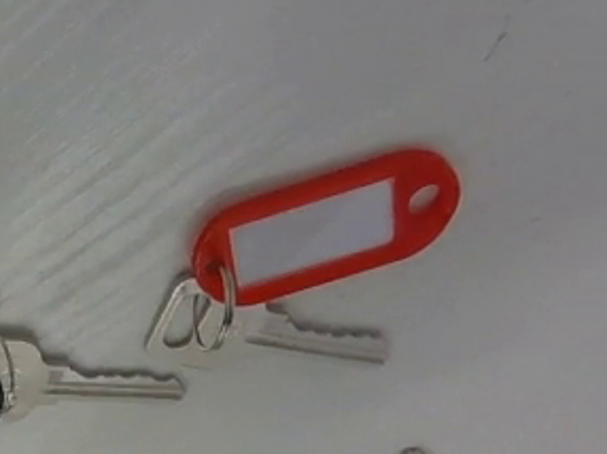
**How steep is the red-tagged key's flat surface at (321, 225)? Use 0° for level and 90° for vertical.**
3 degrees

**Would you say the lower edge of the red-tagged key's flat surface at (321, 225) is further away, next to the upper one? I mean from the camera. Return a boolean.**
true

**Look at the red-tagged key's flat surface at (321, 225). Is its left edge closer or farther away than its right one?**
closer

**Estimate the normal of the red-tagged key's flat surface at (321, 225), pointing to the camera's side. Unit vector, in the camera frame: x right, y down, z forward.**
[0.37, 0.47, -0.80]

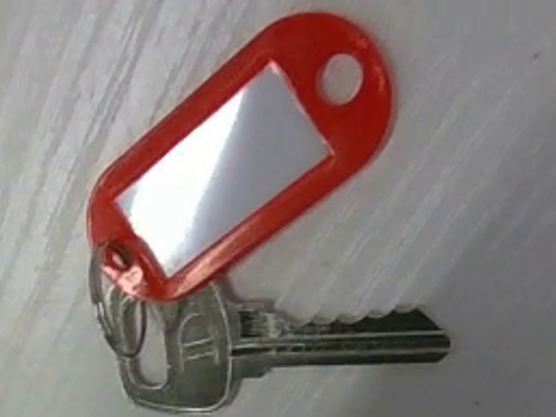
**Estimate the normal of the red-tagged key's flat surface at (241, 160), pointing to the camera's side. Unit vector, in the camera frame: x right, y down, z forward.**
[-0.19, 0.10, -0.98]

